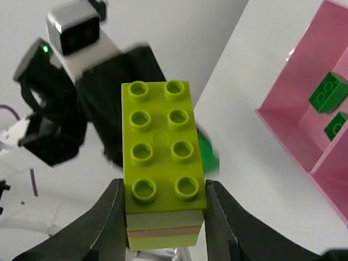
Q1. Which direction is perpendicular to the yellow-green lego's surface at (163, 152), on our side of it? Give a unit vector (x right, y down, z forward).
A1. x=0.00, y=-0.60, z=-0.80

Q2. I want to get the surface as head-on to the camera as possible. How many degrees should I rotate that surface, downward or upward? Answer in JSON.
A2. {"turn": "down", "degrees": 33}

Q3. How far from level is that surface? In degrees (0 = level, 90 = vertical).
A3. 63 degrees

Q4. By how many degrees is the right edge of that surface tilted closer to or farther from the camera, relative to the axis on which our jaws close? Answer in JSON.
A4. {"direction": "none", "degrees": 0}

